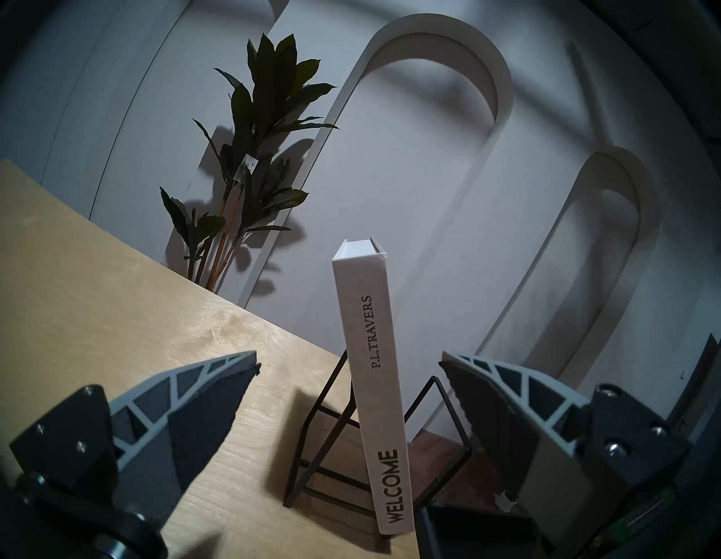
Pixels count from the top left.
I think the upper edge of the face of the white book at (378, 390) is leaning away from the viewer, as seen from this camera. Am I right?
No.

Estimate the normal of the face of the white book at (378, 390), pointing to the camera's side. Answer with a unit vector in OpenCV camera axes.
x=-0.01, y=0.21, z=-0.98

